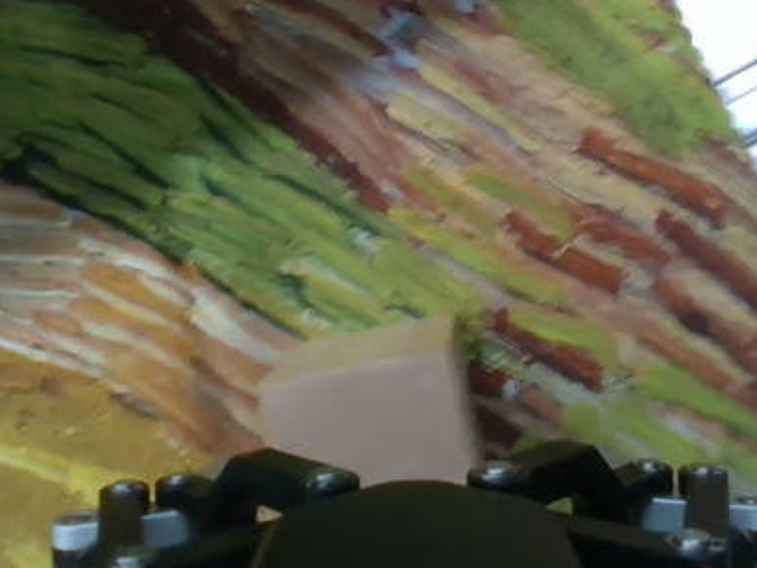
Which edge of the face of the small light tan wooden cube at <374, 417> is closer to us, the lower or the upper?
Upper
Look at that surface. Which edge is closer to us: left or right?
Right
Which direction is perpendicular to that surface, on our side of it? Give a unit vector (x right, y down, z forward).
x=-0.15, y=0.14, z=-0.98
